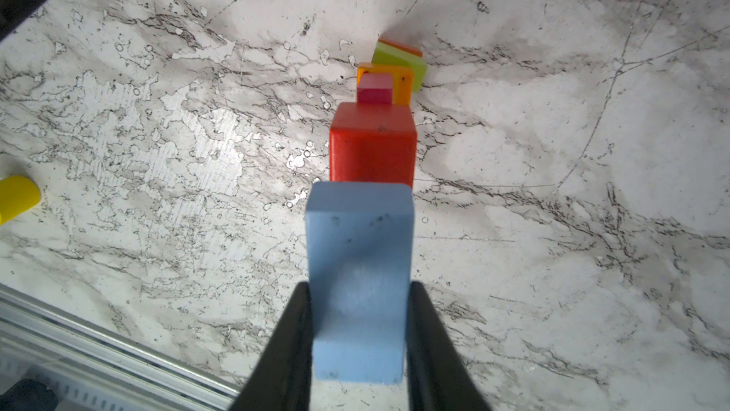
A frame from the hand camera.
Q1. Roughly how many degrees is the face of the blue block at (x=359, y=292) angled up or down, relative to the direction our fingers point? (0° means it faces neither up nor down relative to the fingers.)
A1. 11° up

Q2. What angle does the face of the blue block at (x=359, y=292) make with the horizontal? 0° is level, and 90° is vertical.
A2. 5°

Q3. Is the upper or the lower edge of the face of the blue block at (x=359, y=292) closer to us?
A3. the upper edge

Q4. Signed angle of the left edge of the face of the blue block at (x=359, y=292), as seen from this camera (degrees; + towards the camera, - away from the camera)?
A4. -3

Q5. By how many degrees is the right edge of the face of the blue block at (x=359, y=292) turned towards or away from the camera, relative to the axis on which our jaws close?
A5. 2° towards the camera

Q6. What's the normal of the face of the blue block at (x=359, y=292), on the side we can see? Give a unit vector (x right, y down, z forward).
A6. (-0.02, 0.49, -0.87)

